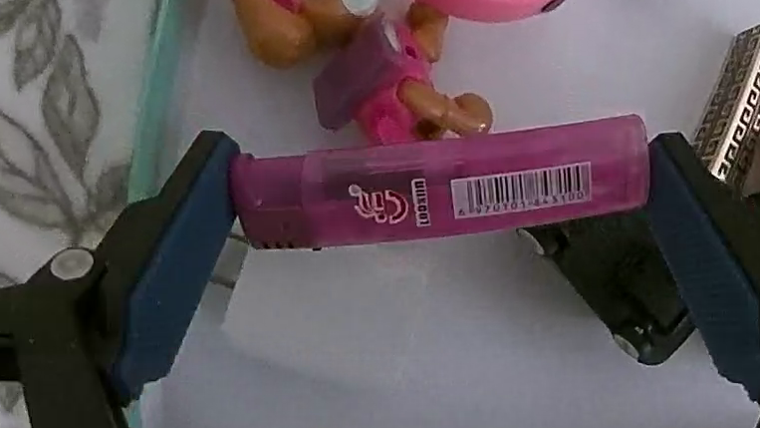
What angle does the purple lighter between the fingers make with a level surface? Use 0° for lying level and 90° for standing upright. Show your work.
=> Ends: right 650,153; left 232,207
Axis, left to right (right, down, forward): (0.99, -0.11, -0.10)
Up: (0.17, 0.03, -0.98)
Result: 16 degrees
